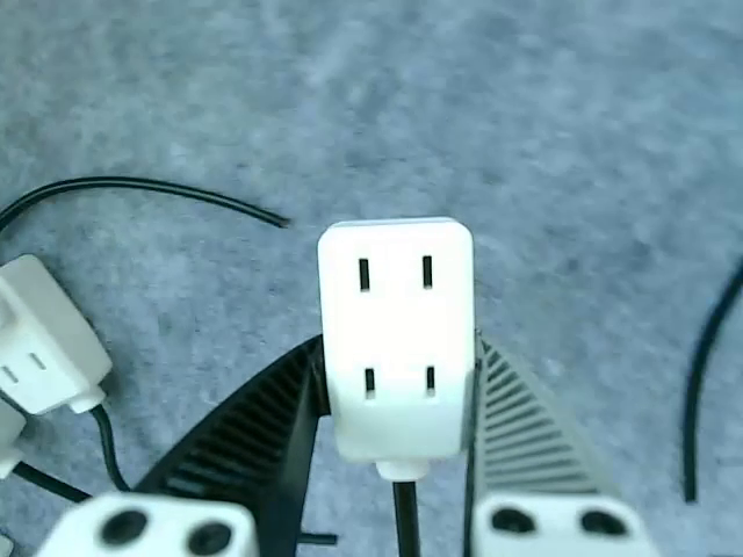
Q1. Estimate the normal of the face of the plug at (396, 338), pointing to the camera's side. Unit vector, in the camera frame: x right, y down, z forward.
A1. [-0.06, 0.25, -0.97]

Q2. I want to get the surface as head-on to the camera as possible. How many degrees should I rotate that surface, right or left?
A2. Turn it 1 deg right.

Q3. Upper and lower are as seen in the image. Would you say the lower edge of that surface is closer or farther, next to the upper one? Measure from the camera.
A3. Farther.

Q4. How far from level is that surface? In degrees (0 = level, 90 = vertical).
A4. 11 deg.

